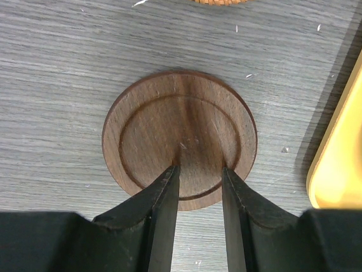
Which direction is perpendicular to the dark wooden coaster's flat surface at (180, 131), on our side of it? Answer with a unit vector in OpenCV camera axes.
(-0.02, 0.42, -0.91)

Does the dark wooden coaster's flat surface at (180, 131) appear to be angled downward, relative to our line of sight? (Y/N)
Y

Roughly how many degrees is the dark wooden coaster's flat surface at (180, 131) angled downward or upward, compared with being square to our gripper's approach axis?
up by 24 deg

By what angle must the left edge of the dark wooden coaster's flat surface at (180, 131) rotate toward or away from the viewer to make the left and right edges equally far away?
turn it toward the viewer by 2 deg

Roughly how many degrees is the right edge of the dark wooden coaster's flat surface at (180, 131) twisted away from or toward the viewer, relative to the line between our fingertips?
away by 3 deg

